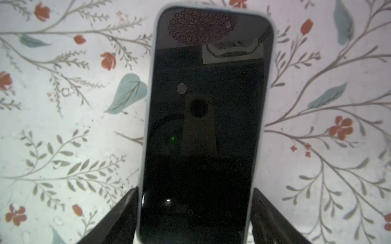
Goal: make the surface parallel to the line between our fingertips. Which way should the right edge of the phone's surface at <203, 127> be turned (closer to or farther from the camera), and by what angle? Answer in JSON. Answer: {"turn": "none", "degrees": 0}
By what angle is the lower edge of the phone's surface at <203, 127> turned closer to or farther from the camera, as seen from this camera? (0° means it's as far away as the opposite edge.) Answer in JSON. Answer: {"direction": "farther", "degrees": 6}
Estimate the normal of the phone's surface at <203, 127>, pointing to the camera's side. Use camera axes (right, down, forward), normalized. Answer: x=0.02, y=0.06, z=-1.00
